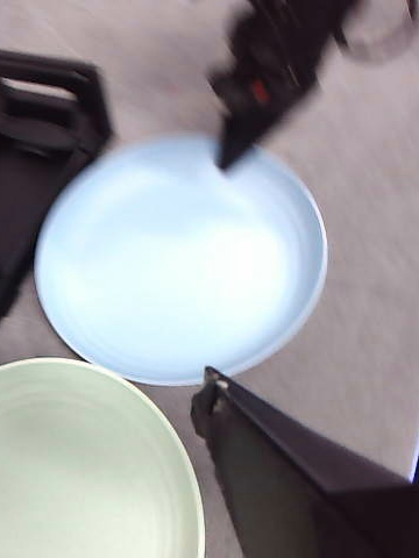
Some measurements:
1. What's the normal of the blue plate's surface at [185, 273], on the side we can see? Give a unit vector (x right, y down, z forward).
(-0.06, -0.46, -0.89)
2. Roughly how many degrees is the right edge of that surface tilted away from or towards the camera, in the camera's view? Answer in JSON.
{"direction": "towards", "degrees": 6}
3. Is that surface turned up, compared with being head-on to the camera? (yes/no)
yes
